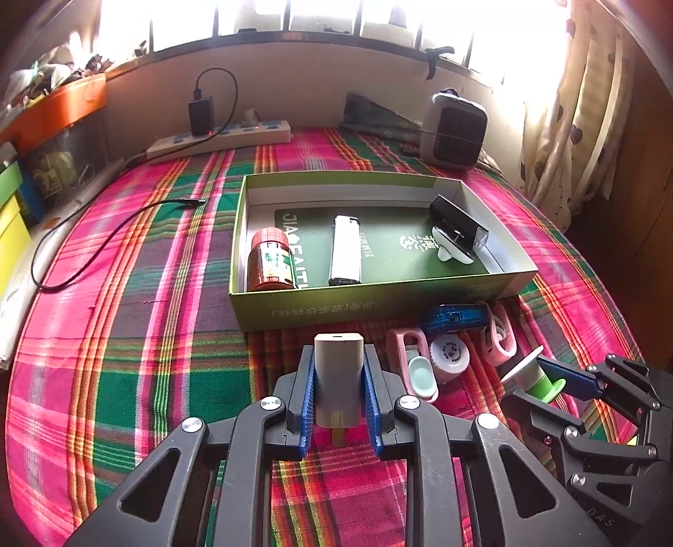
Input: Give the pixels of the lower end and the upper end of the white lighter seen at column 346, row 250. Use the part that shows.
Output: column 345, row 286 and column 346, row 215
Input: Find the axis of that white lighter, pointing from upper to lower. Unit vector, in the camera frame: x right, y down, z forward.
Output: [-0.04, 0.72, -0.70]
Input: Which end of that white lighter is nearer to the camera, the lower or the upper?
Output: lower
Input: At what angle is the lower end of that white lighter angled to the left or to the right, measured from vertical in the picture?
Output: left by 1 degree
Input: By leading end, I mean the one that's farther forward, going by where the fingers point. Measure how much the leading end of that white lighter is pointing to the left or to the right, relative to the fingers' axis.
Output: right by 3 degrees
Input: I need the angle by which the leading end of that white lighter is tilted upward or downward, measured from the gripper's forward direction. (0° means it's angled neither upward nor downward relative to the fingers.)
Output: up by 33 degrees
